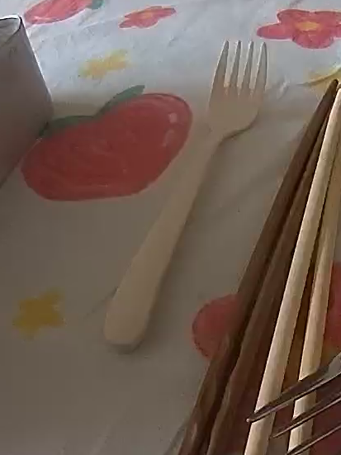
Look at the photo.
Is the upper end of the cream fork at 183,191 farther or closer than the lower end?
Farther.

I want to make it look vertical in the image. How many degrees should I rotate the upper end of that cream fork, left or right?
Turn it left by 26°.

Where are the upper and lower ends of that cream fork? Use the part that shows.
264,43 and 114,346

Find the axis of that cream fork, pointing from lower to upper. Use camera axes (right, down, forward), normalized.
x=0.33, y=-0.73, z=0.60

